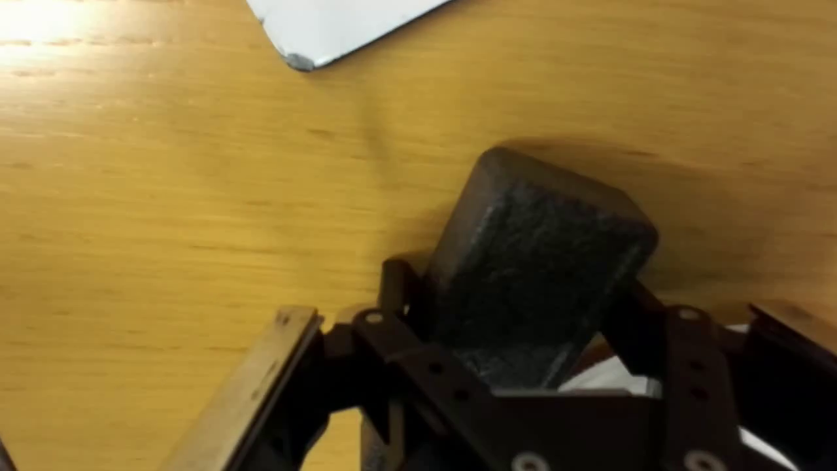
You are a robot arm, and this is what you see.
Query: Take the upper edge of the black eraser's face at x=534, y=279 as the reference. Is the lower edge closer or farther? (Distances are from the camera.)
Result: farther
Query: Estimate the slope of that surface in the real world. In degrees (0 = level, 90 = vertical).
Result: 6 degrees
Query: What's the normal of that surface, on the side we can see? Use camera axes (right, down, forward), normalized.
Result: [-0.02, 0.42, -0.91]
